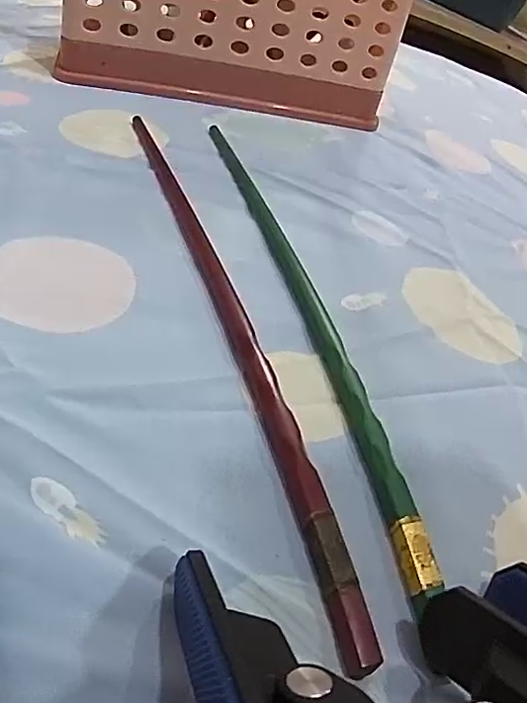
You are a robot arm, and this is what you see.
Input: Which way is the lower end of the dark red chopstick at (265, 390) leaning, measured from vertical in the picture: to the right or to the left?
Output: Right
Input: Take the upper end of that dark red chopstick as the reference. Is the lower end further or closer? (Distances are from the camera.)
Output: Closer
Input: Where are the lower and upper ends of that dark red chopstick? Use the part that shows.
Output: (366, 675) and (133, 116)
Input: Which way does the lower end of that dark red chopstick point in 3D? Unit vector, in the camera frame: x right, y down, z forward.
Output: [0.34, 0.74, -0.59]
